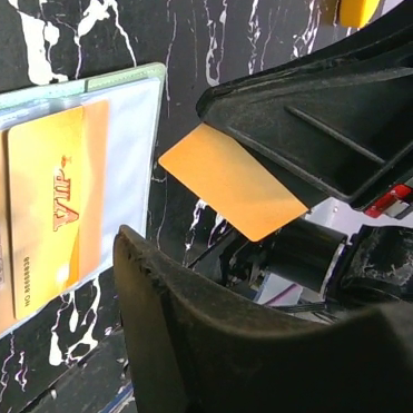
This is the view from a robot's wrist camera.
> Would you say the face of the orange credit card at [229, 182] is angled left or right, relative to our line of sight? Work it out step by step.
Normal (right, down, forward): x=0.17, y=0.61, z=-0.77
Result: Right
